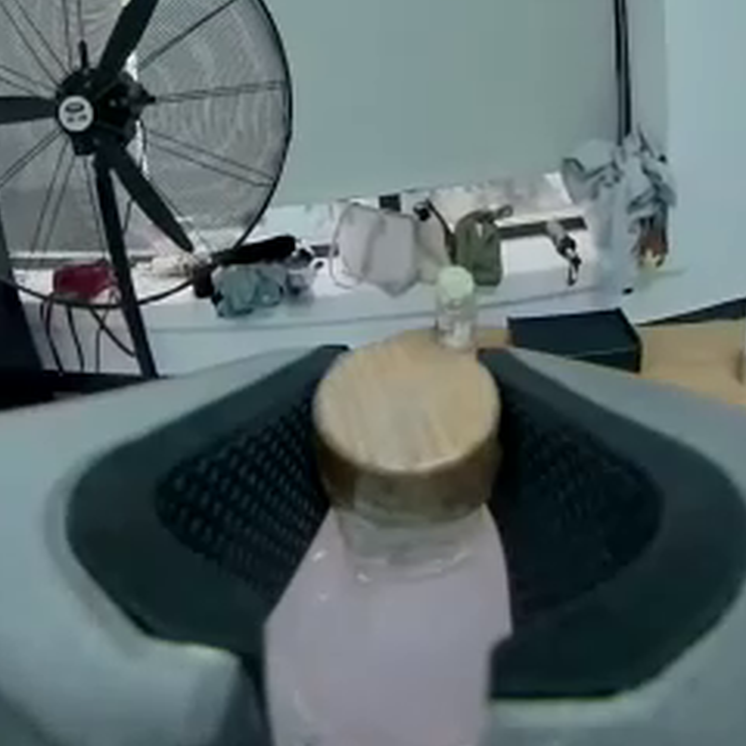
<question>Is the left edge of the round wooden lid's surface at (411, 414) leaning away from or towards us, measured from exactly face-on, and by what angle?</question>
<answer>Away by 3 degrees.</answer>
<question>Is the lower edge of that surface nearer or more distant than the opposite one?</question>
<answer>Nearer.</answer>
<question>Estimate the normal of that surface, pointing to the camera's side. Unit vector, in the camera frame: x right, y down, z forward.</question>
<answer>[-0.10, -0.61, -0.79]</answer>
